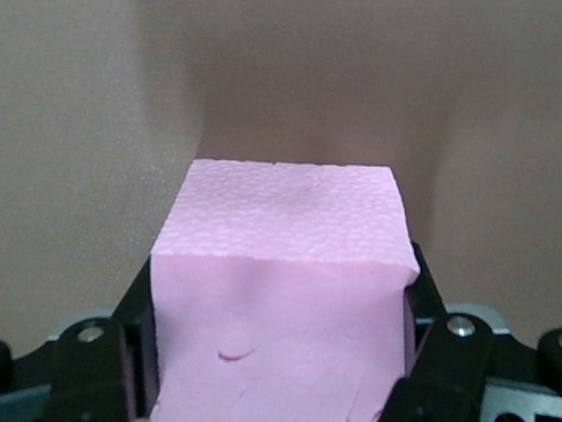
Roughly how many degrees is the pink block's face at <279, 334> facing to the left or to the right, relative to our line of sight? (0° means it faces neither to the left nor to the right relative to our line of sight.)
0 degrees.
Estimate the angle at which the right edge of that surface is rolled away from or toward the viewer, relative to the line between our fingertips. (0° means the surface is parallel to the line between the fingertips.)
4 degrees away from the viewer.
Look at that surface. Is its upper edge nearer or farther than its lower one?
Nearer.
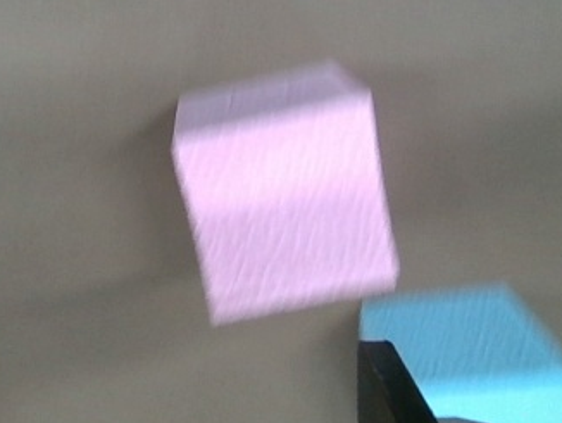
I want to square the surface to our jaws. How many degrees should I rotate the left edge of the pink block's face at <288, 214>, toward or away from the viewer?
0 degrees.
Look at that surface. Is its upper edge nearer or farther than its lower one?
Nearer.
